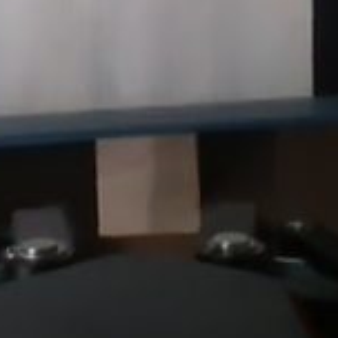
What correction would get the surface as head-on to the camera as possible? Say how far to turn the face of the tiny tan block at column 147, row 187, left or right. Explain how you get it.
Normal (right, down, forward): x=0.00, y=0.17, z=-0.99
Result: turn it 1 deg right

